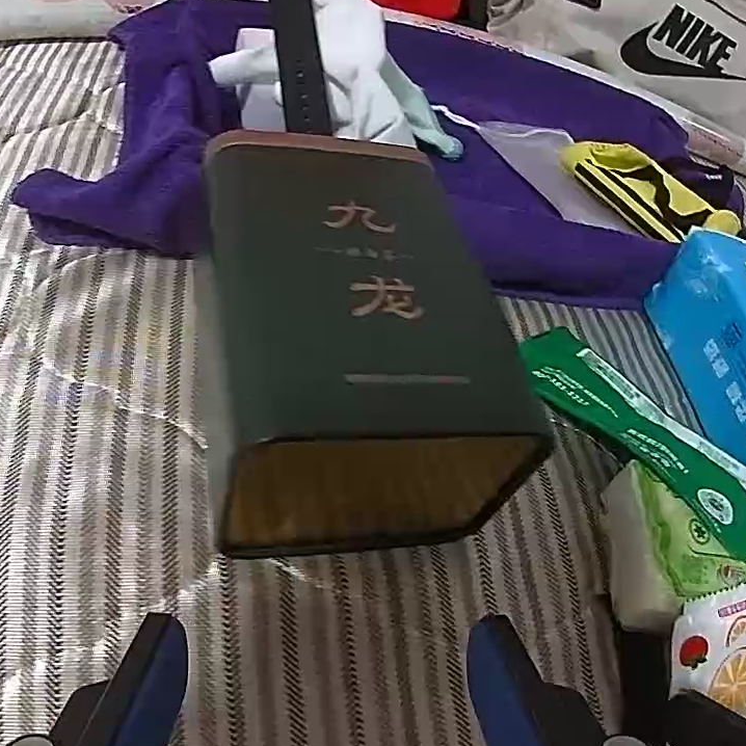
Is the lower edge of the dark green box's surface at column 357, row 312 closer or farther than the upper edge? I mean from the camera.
Closer.
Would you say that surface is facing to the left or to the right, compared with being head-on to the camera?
Right.
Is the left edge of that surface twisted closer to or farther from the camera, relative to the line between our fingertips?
Closer.
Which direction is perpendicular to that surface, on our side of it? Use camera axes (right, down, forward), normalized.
(0.26, -0.61, -0.75)
